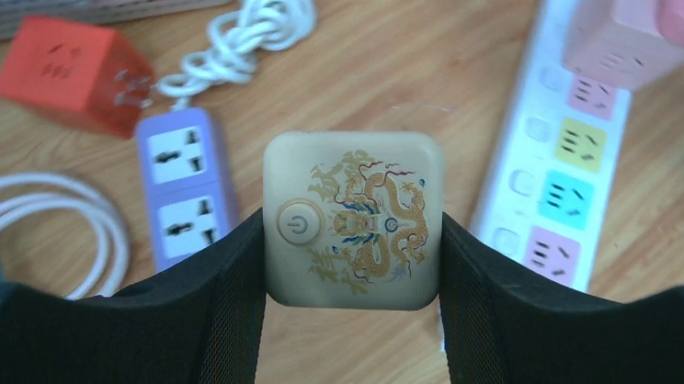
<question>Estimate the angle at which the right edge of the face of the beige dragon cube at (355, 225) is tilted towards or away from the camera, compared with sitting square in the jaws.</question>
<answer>towards by 4°</answer>
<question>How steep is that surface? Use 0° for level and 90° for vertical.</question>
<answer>13°</answer>
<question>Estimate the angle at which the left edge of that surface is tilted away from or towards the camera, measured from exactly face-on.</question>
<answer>away by 5°</answer>
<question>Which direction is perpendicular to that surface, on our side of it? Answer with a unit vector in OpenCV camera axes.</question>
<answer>(-0.12, 0.02, -0.99)</answer>
